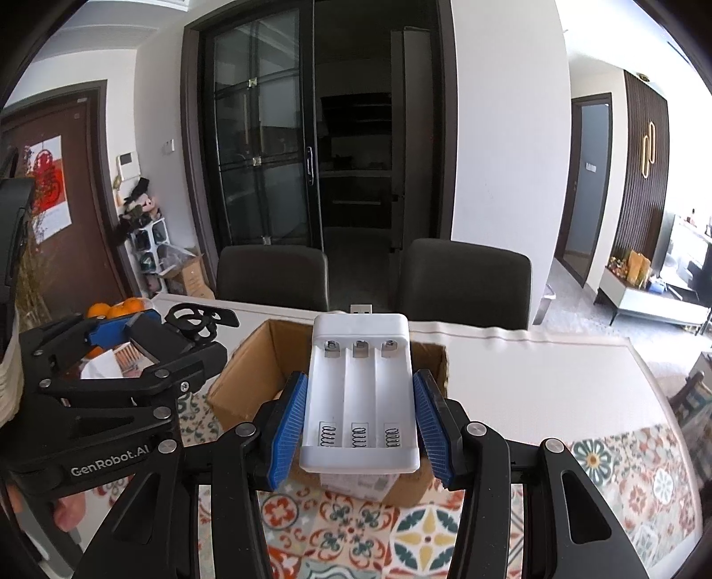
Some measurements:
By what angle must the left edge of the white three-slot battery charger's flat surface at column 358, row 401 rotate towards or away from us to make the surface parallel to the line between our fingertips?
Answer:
Turn it 3 degrees towards us
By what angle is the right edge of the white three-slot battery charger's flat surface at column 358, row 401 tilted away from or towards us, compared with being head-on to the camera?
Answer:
3 degrees towards
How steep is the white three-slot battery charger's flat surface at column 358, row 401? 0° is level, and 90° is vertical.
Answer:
18 degrees
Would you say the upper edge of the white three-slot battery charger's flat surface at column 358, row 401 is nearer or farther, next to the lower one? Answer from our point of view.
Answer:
Farther
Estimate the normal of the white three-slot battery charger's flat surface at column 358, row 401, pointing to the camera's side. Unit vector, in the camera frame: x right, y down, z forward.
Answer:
(-0.06, -0.68, -0.73)
